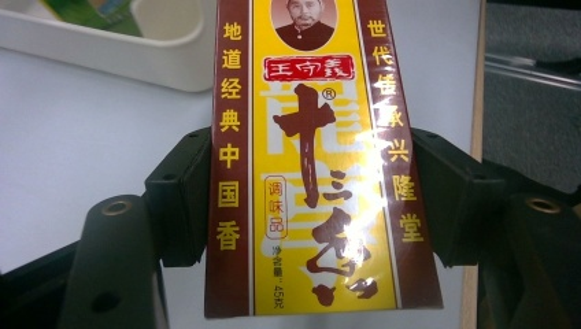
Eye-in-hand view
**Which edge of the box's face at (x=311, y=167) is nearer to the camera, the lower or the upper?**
Lower

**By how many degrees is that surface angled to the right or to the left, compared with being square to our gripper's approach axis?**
1° right

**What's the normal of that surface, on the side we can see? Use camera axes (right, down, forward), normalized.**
(0.02, -0.32, -0.95)

